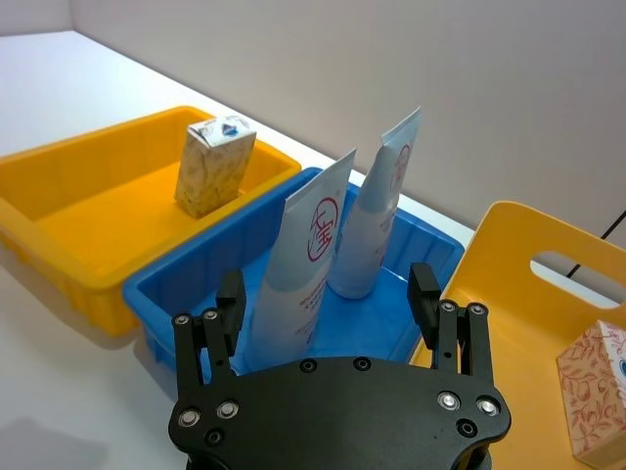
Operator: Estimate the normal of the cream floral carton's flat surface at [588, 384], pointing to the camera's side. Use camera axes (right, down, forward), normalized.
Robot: x=-0.92, y=-0.39, z=0.09
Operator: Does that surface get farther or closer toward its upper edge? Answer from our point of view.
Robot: farther
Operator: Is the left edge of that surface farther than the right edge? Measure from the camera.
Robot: yep
